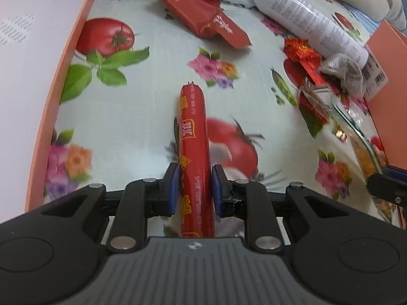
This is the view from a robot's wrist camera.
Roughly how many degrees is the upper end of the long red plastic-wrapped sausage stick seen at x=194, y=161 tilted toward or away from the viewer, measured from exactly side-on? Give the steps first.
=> Ends: upper x=189, y=82; lower x=199, y=238
Axis, lower to upper (right, down, forward): x=-0.08, y=-0.87, z=0.48
Result: Away by 30 degrees
